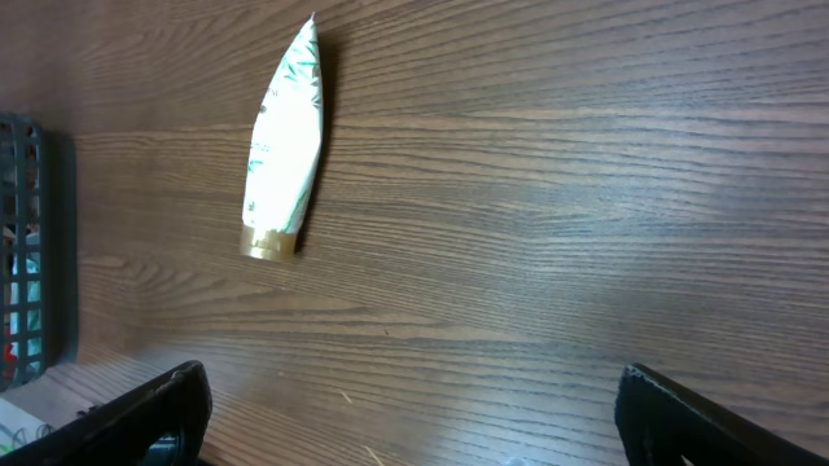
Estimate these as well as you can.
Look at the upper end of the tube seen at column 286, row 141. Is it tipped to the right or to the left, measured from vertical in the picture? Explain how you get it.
Ends: upper column 311, row 15; lower column 263, row 259
Result: right
